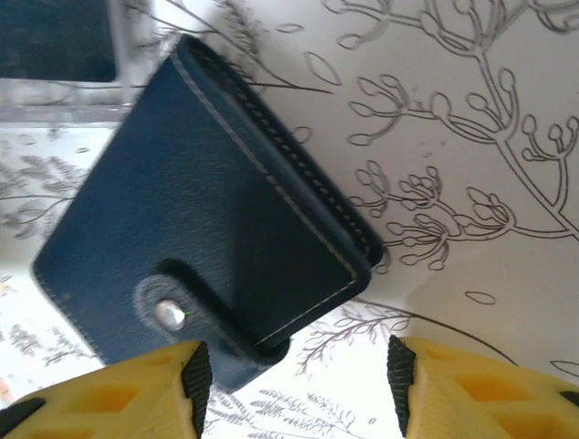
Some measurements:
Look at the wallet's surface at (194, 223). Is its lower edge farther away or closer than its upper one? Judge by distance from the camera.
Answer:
Farther away
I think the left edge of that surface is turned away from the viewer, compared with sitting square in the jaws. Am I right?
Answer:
Yes
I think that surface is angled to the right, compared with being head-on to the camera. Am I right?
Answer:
No
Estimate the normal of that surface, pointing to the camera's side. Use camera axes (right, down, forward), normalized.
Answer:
(-0.37, 0.28, -0.89)
